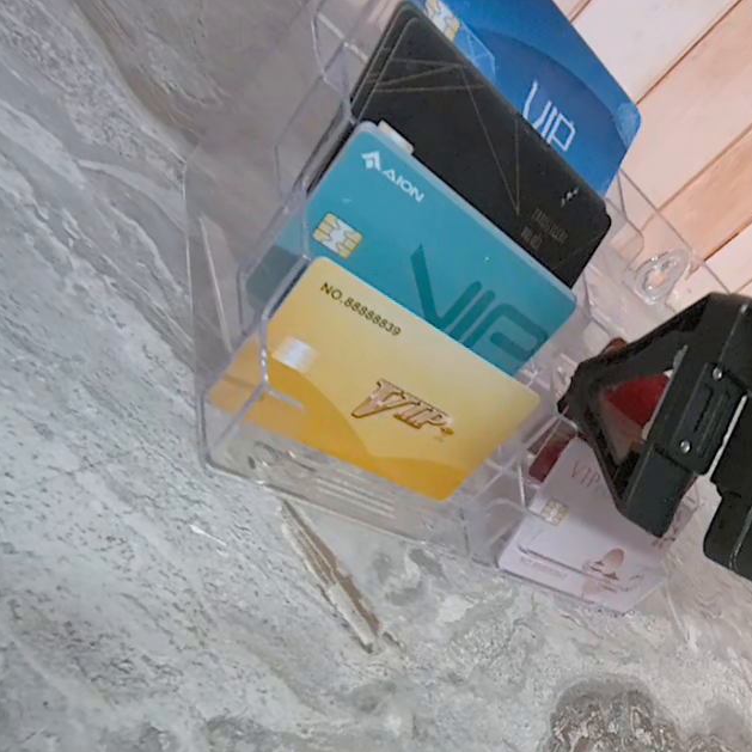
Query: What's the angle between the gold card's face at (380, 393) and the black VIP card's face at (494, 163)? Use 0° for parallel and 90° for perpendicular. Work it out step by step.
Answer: Normal (right, down, forward): (0.21, 0.63, -0.75)
Other normal: (0.51, 0.06, -0.86)
Result: 38°
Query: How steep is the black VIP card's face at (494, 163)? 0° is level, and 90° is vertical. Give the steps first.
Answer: Normal (right, down, forward): (0.51, 0.06, -0.86)
Up: (0.63, -0.52, -0.58)
Result: 39°
